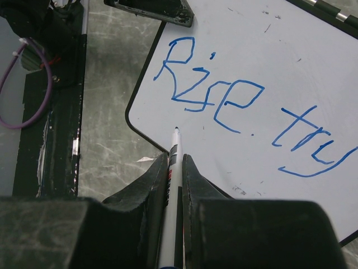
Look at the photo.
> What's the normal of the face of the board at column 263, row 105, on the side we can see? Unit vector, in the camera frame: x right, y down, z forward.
(-0.37, 0.30, -0.88)
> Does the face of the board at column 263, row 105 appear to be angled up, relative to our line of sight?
No.
